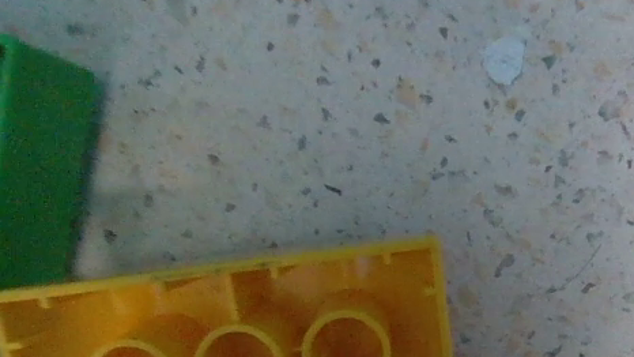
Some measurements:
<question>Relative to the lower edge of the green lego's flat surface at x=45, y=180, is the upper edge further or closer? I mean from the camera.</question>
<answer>closer</answer>
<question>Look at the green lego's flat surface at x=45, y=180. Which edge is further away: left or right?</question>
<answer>right</answer>
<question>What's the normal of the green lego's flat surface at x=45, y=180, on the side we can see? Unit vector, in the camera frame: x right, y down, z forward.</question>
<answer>x=0.94, y=0.25, z=-0.25</answer>
